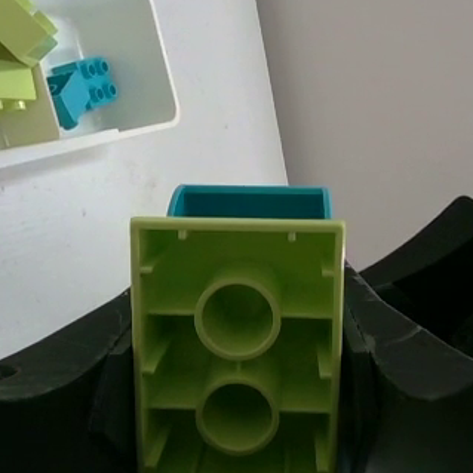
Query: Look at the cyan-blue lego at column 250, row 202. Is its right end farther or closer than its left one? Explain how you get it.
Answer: Ends: right column 331, row 203; left column 168, row 201
Axis, left to right (right, down, forward): [0.98, 0.02, -0.17]
Result: closer
